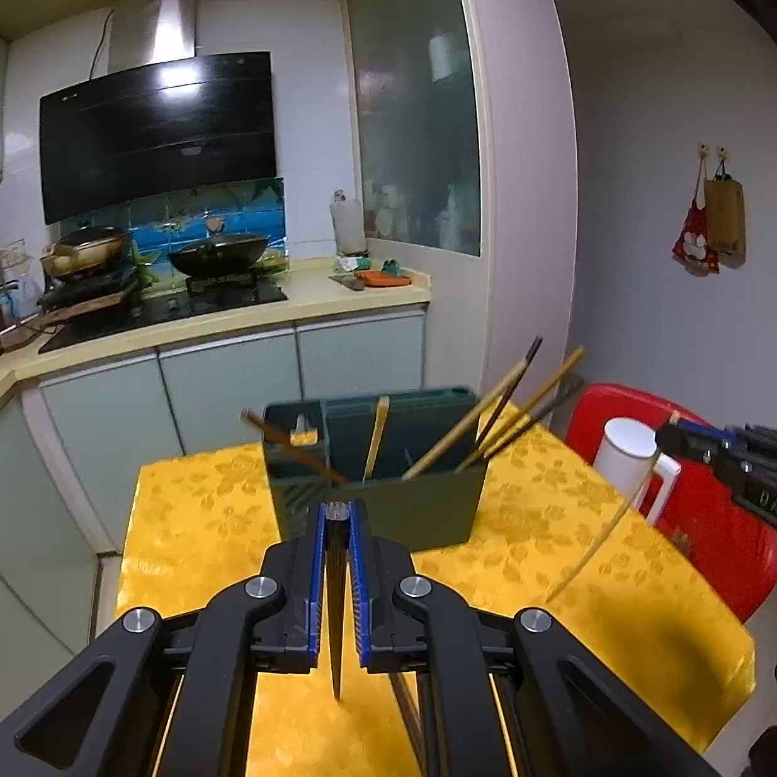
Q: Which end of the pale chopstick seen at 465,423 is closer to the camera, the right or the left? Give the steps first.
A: Ends: left 404,481; right 525,362
Axis, right to left (right, down, forward): x=-0.60, y=0.70, z=0.39
Result: right
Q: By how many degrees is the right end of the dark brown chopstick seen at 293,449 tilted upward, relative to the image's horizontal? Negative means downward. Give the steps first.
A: Ends: right 345,485; left 242,412
Result: -36
